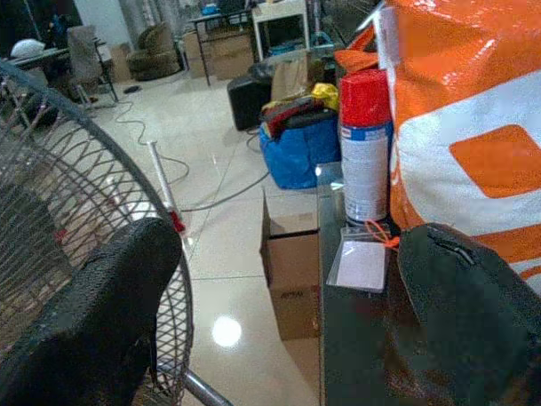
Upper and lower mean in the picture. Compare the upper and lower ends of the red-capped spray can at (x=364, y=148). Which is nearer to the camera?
the upper end
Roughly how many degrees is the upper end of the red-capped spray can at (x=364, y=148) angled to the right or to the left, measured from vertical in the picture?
3° to the left
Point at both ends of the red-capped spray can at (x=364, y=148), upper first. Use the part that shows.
(x=360, y=70) and (x=368, y=221)
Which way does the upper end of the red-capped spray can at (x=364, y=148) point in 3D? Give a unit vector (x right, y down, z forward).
x=-0.17, y=-0.87, z=-0.46
